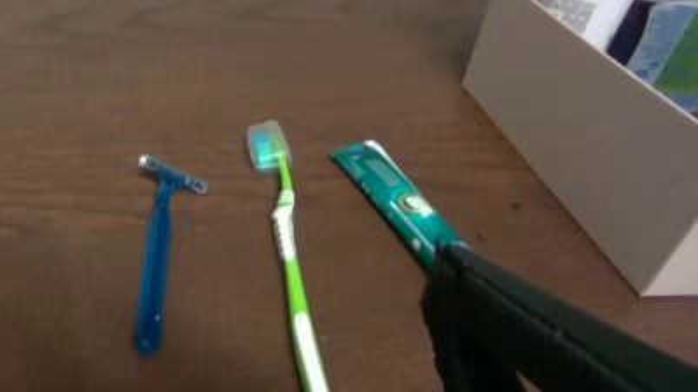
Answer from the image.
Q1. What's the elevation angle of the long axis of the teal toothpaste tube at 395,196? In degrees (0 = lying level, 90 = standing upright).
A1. 4°

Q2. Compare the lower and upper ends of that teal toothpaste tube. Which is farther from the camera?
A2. the upper end

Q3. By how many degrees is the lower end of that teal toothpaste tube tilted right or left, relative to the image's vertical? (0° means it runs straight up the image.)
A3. right by 39°

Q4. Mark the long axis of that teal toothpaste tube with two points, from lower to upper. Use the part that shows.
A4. 444,258 and 349,139

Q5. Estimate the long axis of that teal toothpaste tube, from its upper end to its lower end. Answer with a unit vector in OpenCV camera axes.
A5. x=0.41, y=0.63, z=-0.66

